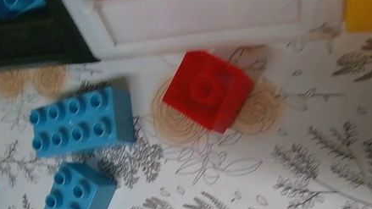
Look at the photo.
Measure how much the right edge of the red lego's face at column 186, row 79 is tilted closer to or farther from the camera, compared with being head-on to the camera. 24 degrees closer to the camera
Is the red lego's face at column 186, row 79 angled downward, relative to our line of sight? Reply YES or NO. NO
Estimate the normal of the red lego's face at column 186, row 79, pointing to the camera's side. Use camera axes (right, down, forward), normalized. [-0.41, -0.14, -0.90]
